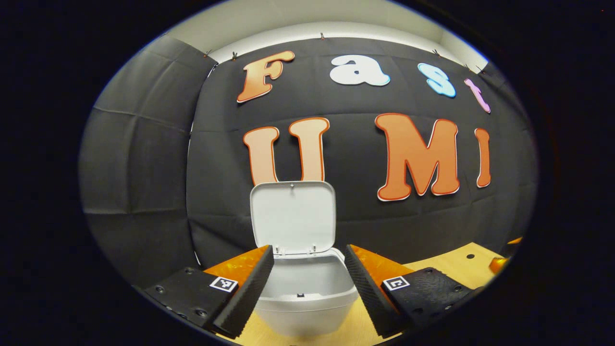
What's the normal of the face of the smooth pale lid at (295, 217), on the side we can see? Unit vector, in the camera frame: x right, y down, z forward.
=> [0.10, 0.04, -0.99]
